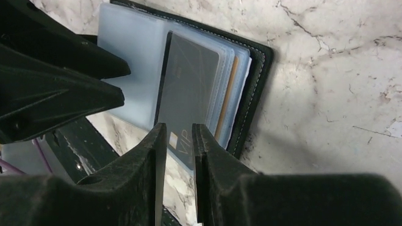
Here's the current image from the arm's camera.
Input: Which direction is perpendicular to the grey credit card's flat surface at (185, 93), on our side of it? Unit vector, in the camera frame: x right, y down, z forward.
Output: [-0.72, 0.17, -0.67]
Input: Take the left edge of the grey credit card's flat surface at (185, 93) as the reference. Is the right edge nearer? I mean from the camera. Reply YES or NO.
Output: YES
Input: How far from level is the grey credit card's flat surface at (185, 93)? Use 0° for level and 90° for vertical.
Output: 5 degrees
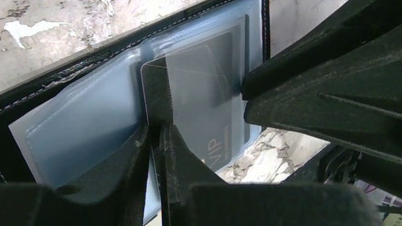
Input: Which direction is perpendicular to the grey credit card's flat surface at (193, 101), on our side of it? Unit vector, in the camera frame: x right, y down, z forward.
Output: [0.69, 0.31, -0.66]
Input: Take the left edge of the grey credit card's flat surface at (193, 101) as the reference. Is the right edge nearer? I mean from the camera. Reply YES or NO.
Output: NO
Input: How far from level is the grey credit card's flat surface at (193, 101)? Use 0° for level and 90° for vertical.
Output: 3 degrees
